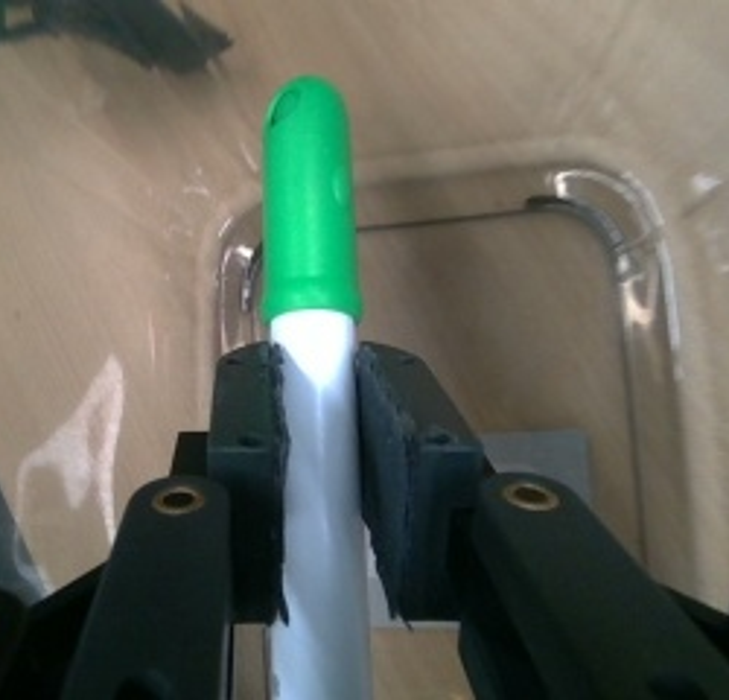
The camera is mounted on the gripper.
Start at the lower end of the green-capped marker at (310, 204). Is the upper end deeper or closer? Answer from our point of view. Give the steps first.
Ends: upper (310, 76); lower (310, 322)
Axis, lower to upper (right, down, forward): [-0.02, -0.97, 0.24]
Result: deeper
